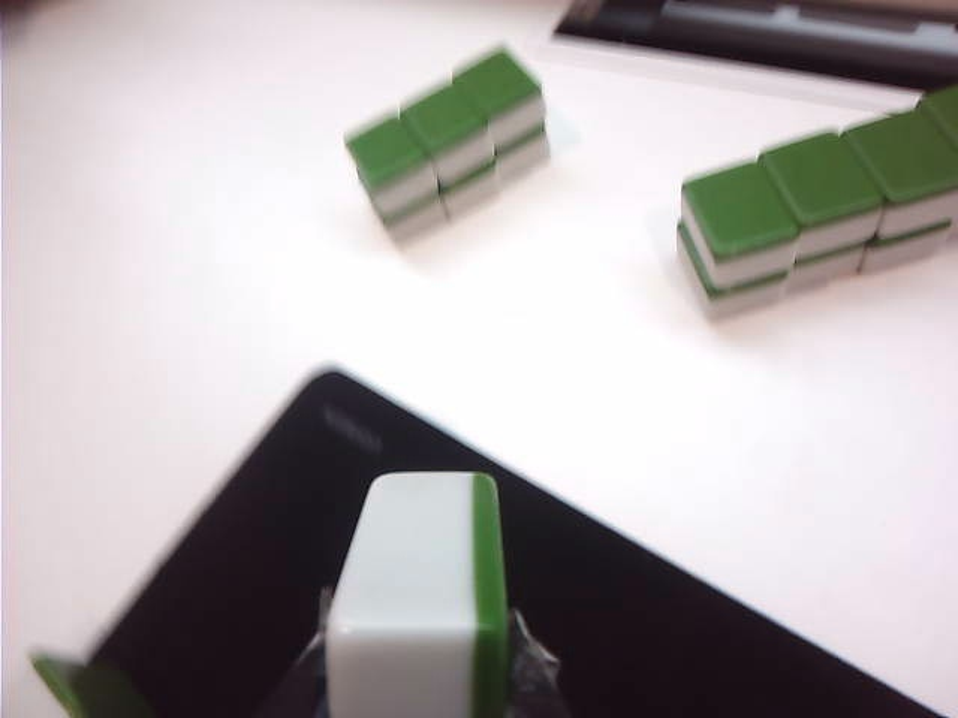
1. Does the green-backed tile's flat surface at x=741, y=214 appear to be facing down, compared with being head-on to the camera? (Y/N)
N
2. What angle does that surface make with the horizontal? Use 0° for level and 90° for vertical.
3 degrees
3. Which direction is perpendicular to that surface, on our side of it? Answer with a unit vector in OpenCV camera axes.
(-0.30, -0.49, -0.82)
